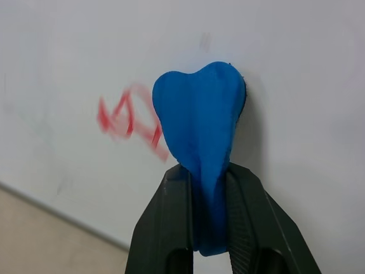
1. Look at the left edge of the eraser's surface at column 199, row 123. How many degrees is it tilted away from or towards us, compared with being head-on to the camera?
16° away
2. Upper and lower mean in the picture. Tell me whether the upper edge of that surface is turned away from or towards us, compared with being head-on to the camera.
away
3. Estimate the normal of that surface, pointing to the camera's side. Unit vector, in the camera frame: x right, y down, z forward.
x=-0.33, y=-0.14, z=-0.93
